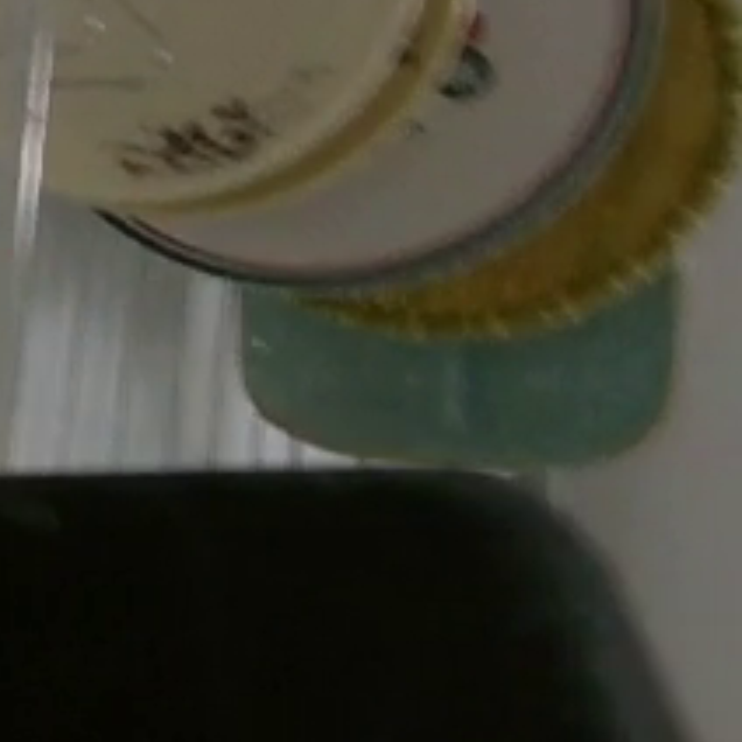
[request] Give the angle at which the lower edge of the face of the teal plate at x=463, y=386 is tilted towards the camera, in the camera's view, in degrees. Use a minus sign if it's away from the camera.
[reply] 0
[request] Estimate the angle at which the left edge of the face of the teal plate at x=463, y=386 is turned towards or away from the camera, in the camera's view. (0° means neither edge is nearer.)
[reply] 7° away
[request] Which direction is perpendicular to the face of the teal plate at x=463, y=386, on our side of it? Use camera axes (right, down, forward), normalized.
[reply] [-0.17, -0.01, -0.99]
